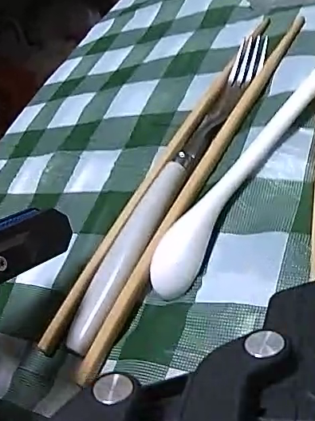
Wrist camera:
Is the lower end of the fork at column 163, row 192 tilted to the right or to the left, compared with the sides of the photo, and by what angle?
left by 33°
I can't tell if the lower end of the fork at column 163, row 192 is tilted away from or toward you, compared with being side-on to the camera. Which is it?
toward
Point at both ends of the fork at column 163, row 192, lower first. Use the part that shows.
column 69, row 350 and column 270, row 39
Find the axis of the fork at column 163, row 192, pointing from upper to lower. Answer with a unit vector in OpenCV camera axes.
(-0.49, 0.75, -0.44)
